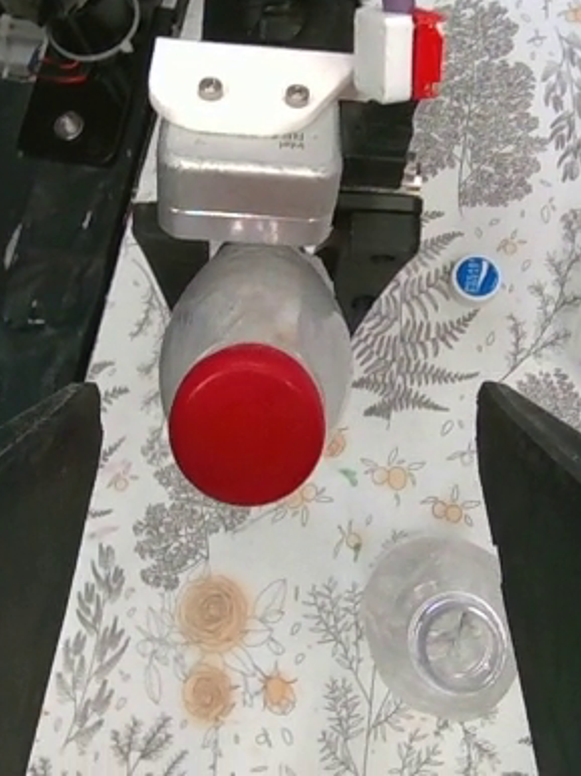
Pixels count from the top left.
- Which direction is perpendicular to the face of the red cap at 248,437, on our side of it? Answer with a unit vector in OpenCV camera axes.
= [0.03, 0.28, -0.96]
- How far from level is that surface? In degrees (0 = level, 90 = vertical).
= 27 deg.
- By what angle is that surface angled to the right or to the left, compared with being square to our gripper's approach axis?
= 3 deg right.
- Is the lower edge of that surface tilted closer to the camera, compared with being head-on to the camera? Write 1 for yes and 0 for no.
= 0
